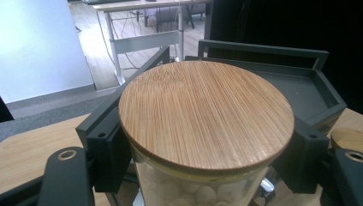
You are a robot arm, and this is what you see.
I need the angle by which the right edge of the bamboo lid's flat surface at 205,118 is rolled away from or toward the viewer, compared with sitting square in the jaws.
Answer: Away by 2°
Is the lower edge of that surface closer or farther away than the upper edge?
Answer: Closer
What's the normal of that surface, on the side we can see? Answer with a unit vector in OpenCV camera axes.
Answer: [0.03, -0.76, -0.65]
